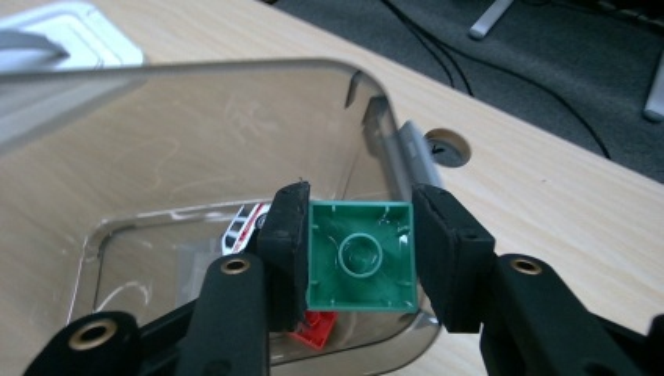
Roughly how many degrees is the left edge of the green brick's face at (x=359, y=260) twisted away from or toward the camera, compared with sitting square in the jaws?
Away from the camera by 5°
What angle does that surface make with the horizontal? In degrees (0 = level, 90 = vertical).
21°
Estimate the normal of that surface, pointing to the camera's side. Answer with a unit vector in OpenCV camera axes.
[-0.08, -0.22, -0.97]
